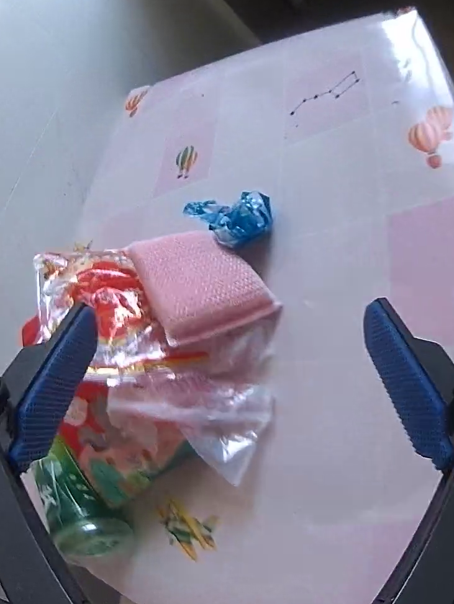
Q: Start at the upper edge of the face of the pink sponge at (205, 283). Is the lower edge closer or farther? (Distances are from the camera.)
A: closer
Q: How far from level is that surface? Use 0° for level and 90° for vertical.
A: 48°
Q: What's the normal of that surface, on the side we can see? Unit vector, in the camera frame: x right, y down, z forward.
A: [0.11, -0.63, -0.77]
